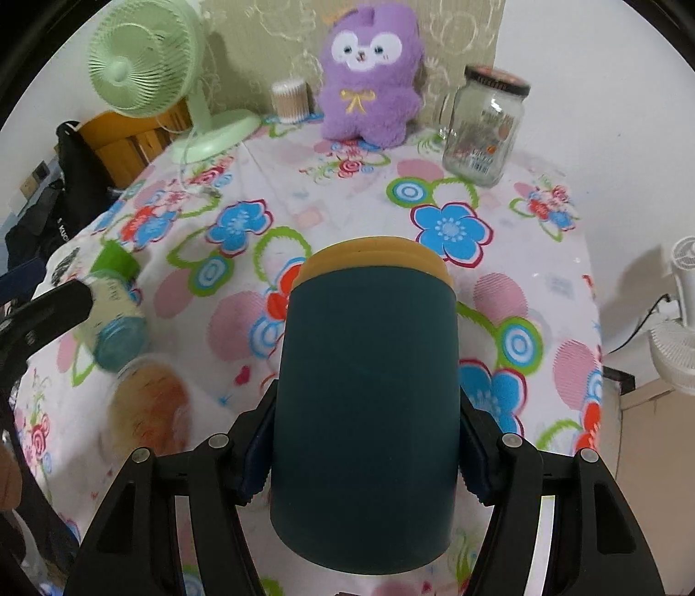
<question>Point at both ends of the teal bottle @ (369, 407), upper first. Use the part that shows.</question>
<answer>(376, 237) and (359, 574)</answer>
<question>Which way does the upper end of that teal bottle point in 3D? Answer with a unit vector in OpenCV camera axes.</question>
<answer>(0.07, -0.93, 0.36)</answer>
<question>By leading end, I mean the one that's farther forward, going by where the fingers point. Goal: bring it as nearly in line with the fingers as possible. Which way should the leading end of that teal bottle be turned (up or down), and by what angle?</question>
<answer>Turn it down by 57°.</answer>
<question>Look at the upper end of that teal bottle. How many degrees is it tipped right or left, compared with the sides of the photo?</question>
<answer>Right by 3°.</answer>
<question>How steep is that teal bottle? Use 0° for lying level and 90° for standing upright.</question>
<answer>9°.</answer>
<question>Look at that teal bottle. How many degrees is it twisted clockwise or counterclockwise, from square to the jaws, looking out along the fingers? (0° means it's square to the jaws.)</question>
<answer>Clockwise by 3°.</answer>
